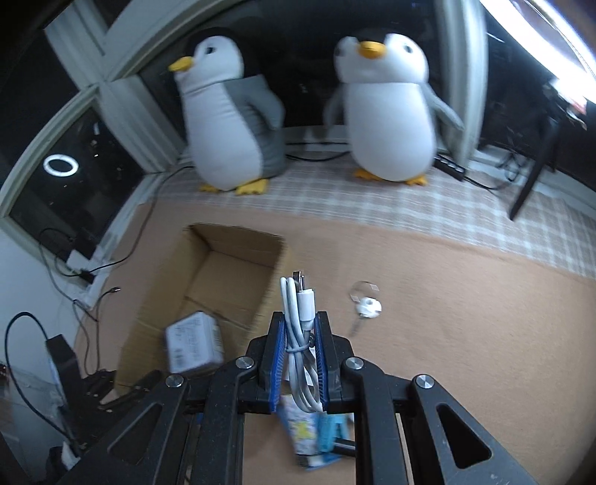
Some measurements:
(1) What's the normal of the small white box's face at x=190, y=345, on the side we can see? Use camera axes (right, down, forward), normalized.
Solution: [-0.29, -0.58, -0.76]
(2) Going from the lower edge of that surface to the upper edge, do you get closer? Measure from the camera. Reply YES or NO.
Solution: NO
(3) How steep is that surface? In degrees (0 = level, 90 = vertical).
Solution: 3°
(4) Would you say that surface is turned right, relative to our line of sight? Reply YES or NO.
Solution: NO
